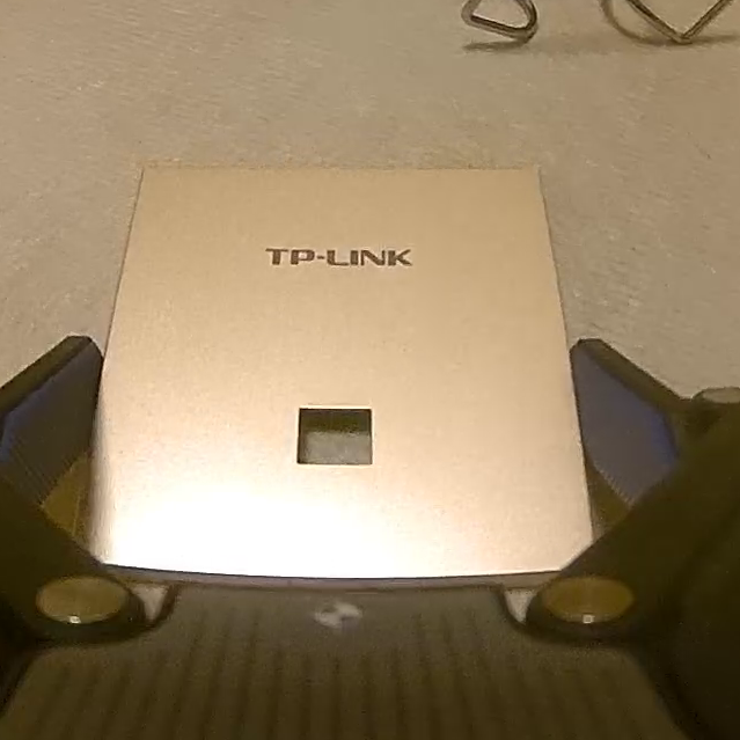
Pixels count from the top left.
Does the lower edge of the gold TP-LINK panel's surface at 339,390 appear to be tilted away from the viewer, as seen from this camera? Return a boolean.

False

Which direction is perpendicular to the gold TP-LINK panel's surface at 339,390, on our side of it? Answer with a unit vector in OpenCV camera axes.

[0.01, -0.44, -0.90]

